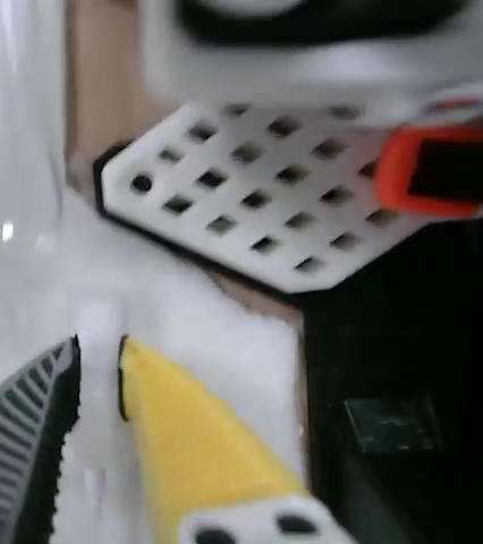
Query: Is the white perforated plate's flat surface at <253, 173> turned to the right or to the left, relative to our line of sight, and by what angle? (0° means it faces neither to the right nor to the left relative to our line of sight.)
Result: Right by 5 deg
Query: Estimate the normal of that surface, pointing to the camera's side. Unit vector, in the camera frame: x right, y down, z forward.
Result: x=0.07, y=0.22, z=-0.97
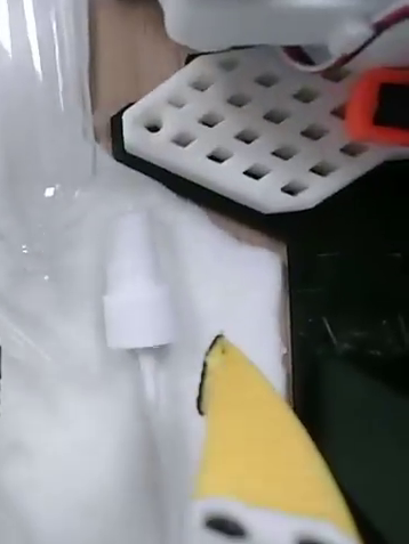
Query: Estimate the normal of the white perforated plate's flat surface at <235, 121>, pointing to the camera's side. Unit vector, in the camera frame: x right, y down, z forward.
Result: x=0.05, y=0.11, z=-0.99
